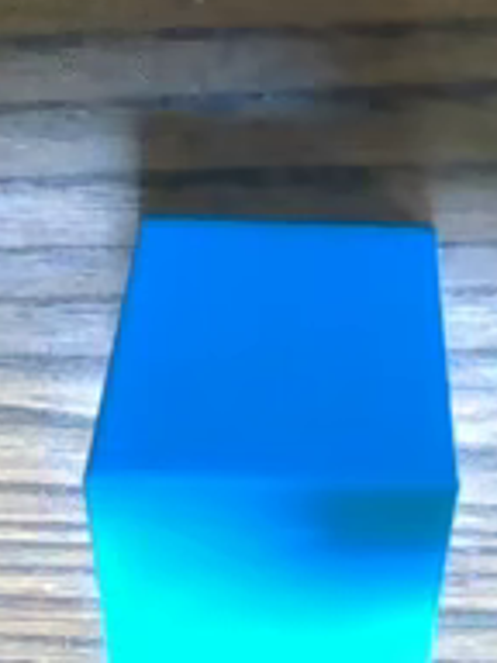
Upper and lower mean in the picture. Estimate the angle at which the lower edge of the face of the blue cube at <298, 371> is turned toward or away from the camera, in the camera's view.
39 deg toward the camera
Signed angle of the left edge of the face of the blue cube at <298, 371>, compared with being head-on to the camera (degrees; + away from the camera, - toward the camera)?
-3
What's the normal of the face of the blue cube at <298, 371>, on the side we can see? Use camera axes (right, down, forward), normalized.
x=0.01, y=-0.66, z=-0.75
